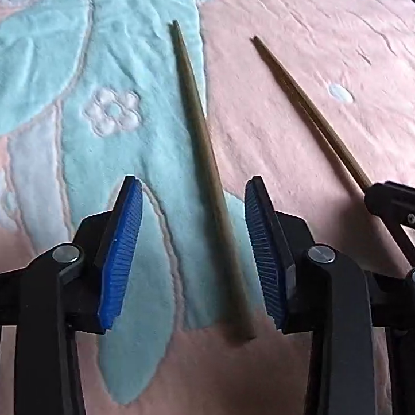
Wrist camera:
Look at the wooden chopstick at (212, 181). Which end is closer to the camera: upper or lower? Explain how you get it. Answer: Ends: lower (251, 339); upper (173, 21)
Axis, upper to lower (right, down, forward): [0.20, 0.89, -0.42]
Result: the lower end
